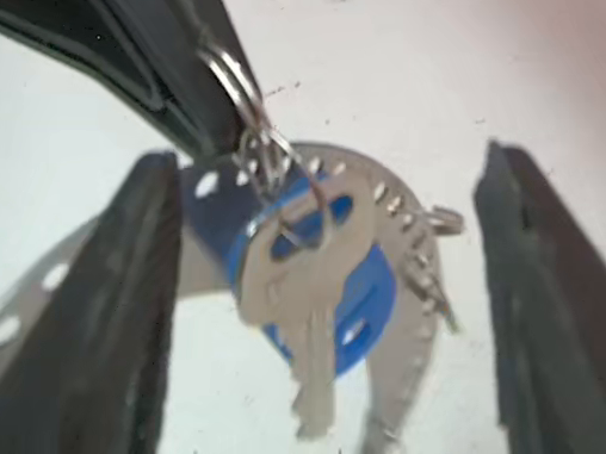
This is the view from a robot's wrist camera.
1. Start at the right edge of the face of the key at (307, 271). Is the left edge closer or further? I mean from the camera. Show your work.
Normal (right, down, forward): [0.39, 0.50, -0.78]
Result: closer
